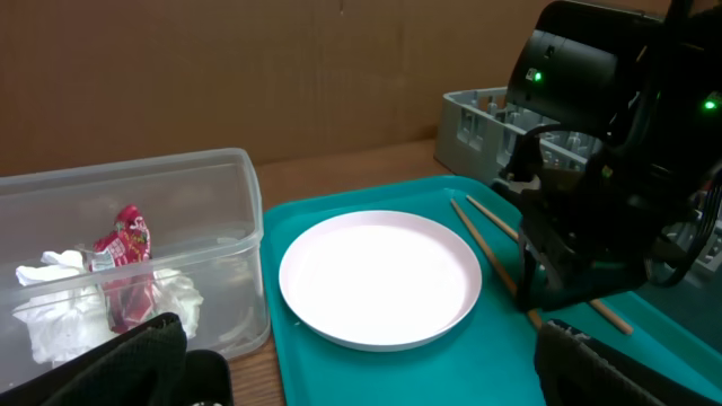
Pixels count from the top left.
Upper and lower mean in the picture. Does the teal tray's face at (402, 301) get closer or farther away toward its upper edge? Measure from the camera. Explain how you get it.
Normal (right, down, forward): (-0.01, -0.83, -0.56)
Result: farther away
